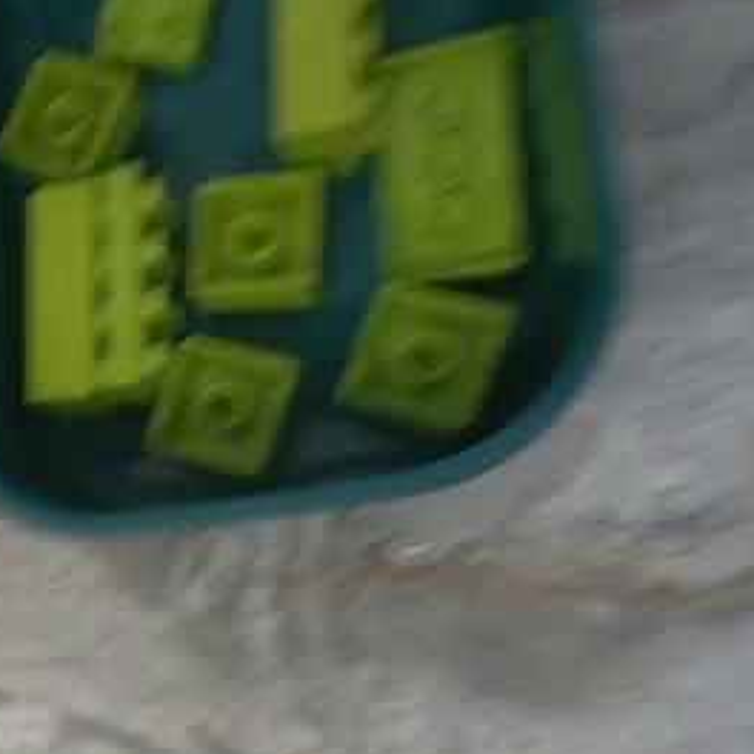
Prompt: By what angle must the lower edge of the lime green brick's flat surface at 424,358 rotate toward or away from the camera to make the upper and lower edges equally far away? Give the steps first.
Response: Normal (right, down, forward): x=-0.17, y=-0.22, z=-0.96
Result: turn it 14° away from the camera

